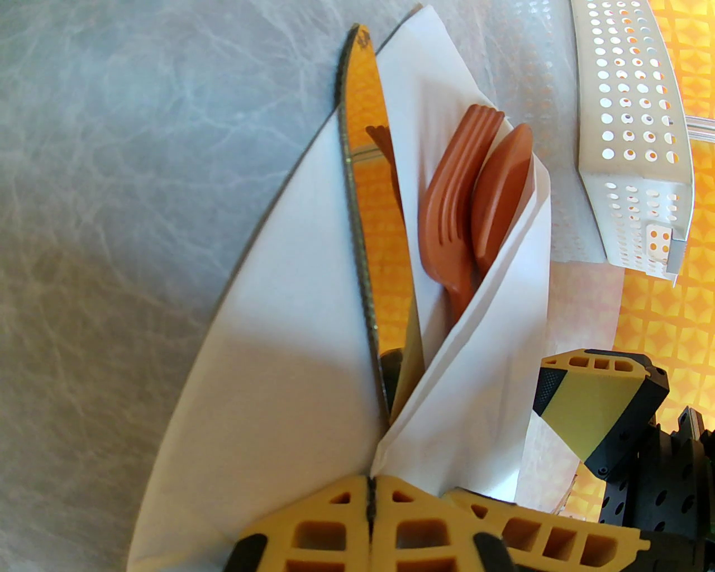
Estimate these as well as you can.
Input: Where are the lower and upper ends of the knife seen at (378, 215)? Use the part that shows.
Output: (402, 413) and (349, 25)
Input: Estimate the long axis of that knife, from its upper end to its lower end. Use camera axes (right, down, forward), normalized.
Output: [0.14, 0.95, 0.27]
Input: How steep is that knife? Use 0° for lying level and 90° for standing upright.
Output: 2 deg.
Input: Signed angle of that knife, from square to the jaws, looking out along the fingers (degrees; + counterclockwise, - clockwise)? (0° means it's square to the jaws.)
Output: 9
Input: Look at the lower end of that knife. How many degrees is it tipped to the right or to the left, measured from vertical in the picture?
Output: Right by 8 deg.
